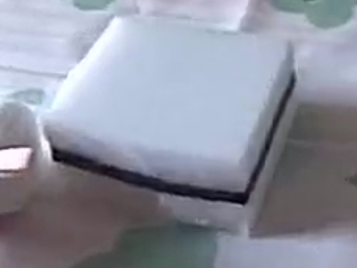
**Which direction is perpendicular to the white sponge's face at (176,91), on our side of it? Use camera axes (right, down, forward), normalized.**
(-0.12, -0.71, -0.70)

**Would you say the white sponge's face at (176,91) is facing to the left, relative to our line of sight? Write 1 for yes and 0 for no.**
1

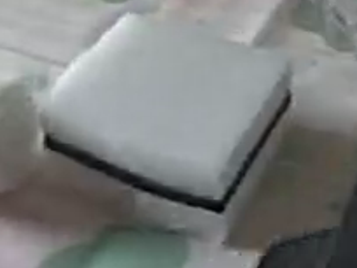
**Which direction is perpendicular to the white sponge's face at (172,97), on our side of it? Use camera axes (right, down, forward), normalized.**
(-0.07, -0.74, -0.67)

